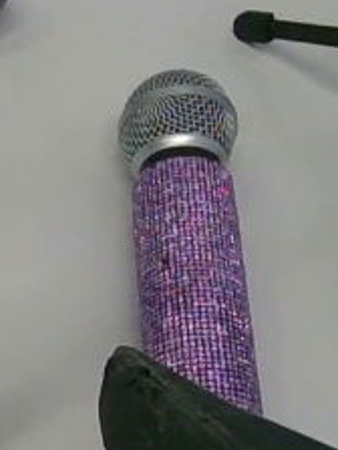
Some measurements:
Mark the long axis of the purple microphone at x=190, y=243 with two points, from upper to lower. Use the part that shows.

x=167, y=71 and x=212, y=416

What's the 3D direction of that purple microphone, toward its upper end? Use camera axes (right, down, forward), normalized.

(-0.10, -0.82, 0.56)

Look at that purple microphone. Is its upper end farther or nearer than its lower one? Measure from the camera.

Farther

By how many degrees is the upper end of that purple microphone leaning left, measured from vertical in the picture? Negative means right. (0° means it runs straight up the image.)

7

